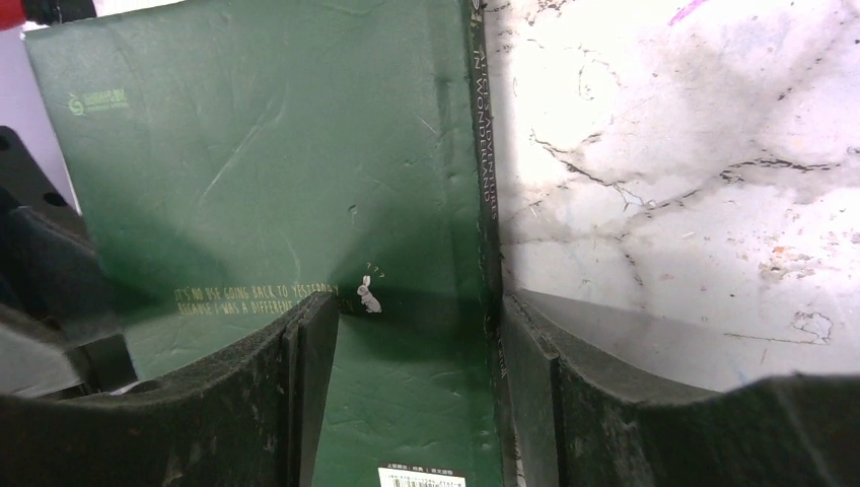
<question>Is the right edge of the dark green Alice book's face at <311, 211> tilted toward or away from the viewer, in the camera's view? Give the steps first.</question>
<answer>Normal (right, down, forward): x=-0.22, y=0.28, z=-0.93
Result: toward</answer>
